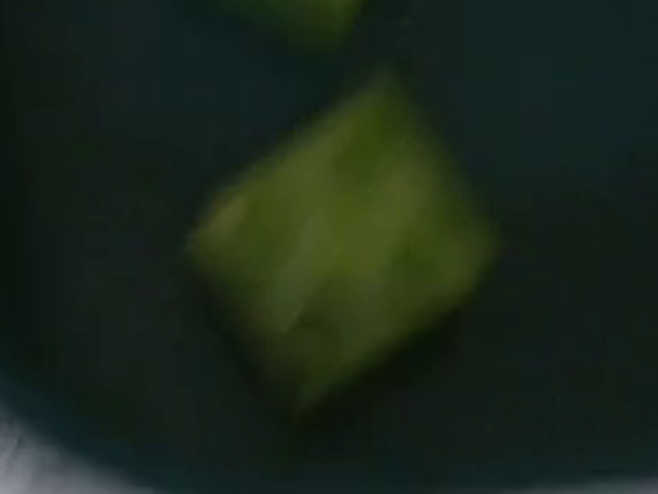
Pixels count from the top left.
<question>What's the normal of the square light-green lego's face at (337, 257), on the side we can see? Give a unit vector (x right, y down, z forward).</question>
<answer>(0.04, -0.26, -0.96)</answer>
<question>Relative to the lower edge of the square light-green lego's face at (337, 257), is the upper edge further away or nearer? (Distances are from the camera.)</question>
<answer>further away</answer>
